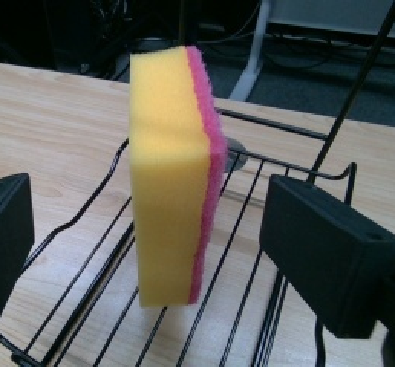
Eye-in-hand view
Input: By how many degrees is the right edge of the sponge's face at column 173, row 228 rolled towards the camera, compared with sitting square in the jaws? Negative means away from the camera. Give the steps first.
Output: Normal (right, down, forward): x=0.09, y=0.72, z=-0.69
Line between the fingertips: x=0.97, y=0.01, z=0.23
Result: 4
